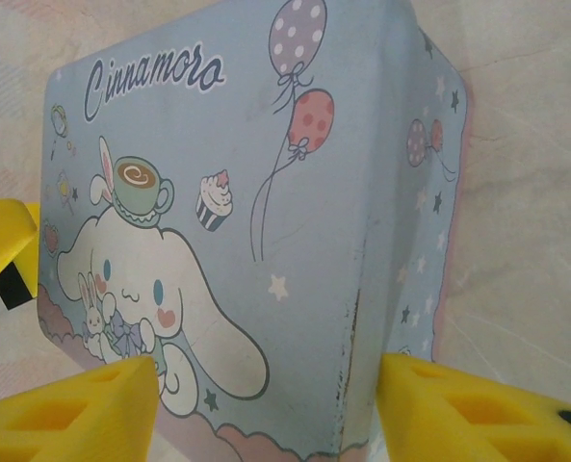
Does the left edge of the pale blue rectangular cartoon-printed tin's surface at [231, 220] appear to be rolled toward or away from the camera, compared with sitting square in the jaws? Away.
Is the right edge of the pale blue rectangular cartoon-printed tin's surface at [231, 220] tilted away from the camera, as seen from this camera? No.
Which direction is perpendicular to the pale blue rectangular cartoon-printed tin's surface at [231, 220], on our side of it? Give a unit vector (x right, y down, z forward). x=-0.62, y=0.02, z=-0.79
